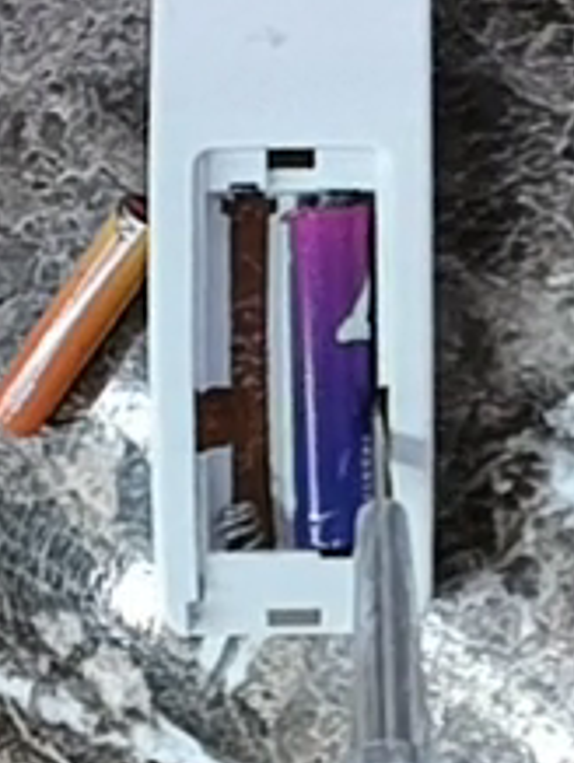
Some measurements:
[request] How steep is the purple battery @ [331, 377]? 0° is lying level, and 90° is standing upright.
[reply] 0 degrees
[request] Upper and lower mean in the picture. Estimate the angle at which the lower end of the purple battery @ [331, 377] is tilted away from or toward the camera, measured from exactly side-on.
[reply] Away by 1 degree
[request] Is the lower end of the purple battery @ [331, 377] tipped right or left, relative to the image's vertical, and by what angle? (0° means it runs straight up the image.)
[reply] Left by 1 degree
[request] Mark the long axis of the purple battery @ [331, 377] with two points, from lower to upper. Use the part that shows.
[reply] [330, 551] and [333, 204]
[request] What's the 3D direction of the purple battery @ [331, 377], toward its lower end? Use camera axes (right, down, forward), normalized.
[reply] x=-0.01, y=1.00, z=0.02
